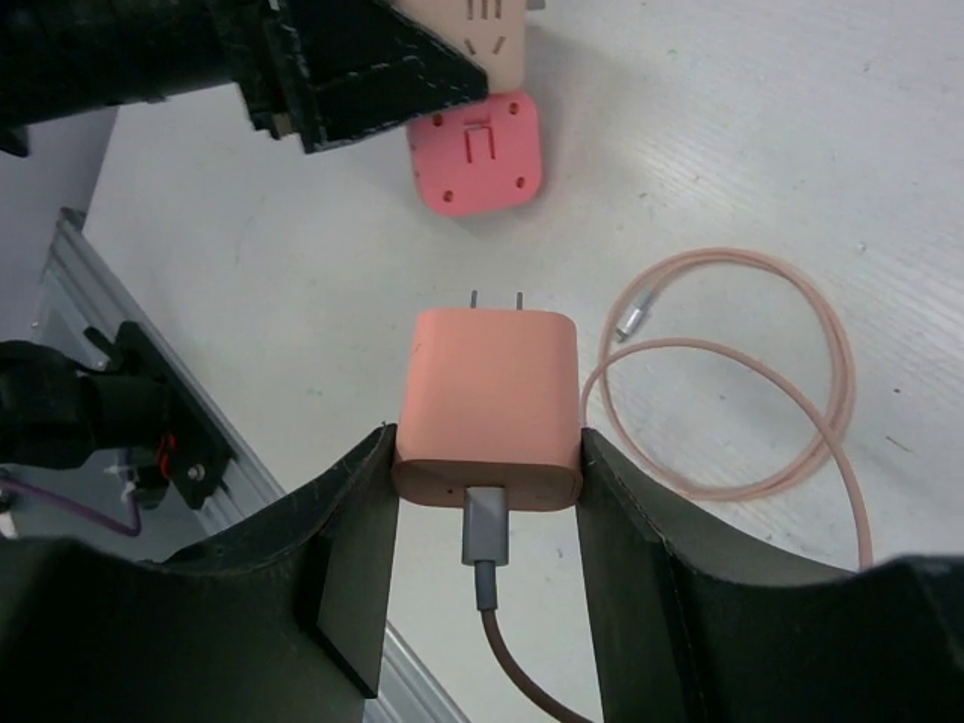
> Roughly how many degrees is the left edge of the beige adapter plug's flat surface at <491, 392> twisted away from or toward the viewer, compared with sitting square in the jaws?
0 degrees
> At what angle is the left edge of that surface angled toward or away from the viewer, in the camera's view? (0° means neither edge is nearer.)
0 degrees
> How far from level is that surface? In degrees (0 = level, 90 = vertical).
47 degrees
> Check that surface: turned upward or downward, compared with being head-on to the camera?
Upward
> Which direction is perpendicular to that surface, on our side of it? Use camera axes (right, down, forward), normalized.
[-0.01, -0.59, -0.81]
